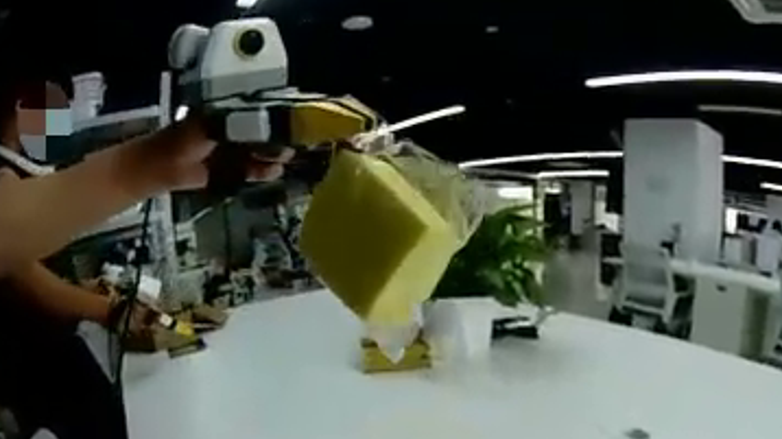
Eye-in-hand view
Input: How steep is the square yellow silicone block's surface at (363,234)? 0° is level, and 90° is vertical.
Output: 81 deg
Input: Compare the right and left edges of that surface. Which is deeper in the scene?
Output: Left
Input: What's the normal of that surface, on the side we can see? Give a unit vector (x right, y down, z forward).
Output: x=-0.65, y=-0.13, z=-0.75
